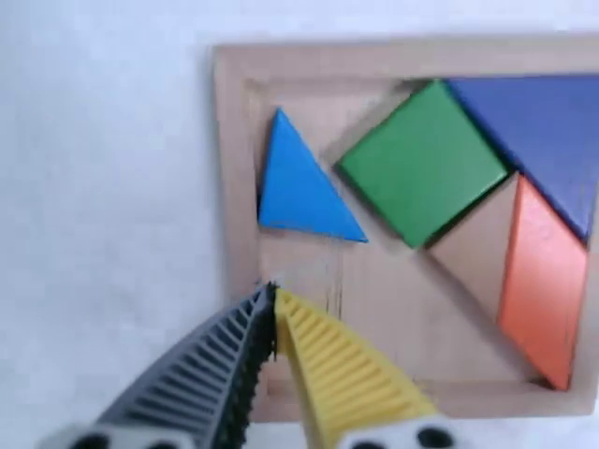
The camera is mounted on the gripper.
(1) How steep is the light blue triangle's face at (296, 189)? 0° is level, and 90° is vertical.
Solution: 2°.
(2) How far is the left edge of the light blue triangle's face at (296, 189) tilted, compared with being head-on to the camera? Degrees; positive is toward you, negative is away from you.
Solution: -2
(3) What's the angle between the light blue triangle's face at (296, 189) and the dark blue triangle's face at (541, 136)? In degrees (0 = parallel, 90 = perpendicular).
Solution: 2°.
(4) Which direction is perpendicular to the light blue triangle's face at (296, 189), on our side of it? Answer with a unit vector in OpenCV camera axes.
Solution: [-0.04, 0.21, -0.98]
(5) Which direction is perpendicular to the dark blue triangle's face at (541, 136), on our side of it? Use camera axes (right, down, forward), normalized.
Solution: [0.01, 0.22, -0.98]
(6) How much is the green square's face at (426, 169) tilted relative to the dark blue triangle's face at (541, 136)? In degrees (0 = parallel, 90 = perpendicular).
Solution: 2°.
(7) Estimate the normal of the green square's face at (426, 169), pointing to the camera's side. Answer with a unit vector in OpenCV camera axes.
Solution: [-0.02, 0.24, -0.97]
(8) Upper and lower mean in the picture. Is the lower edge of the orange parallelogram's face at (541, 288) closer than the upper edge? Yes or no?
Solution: No.
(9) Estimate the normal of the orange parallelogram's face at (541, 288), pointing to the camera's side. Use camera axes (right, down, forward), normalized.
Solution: [0.02, 0.28, -0.96]
